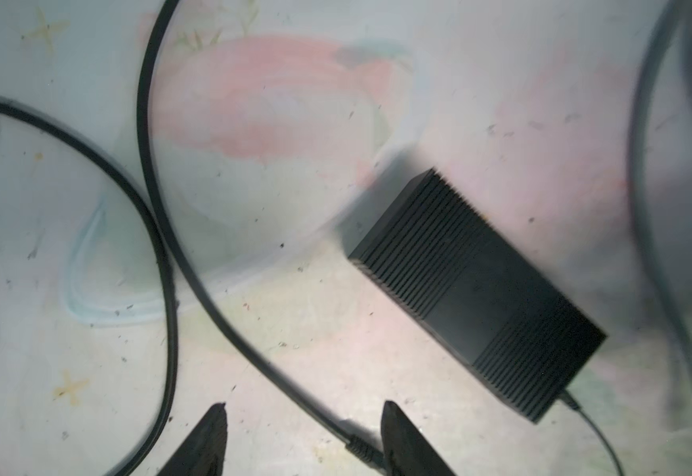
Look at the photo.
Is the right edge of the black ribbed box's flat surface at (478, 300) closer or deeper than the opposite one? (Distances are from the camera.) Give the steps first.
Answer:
Normal (right, down, forward): [0.21, -0.04, -0.98]
Result: deeper
